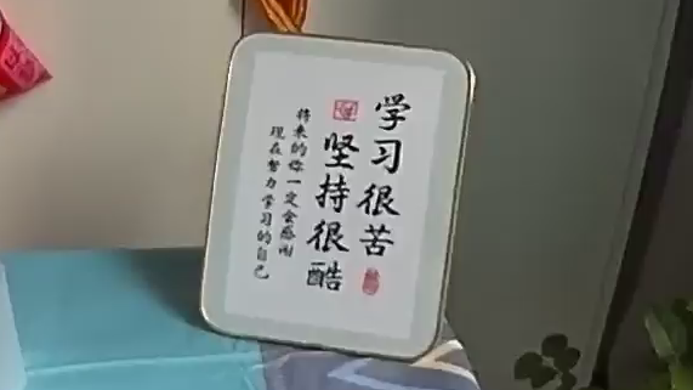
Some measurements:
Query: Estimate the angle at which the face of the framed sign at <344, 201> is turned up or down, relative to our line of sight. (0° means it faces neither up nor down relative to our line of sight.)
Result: 1 degree up
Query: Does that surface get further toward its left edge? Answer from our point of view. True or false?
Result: True
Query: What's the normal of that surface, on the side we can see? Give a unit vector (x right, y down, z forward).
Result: x=-0.14, y=-0.02, z=-0.99
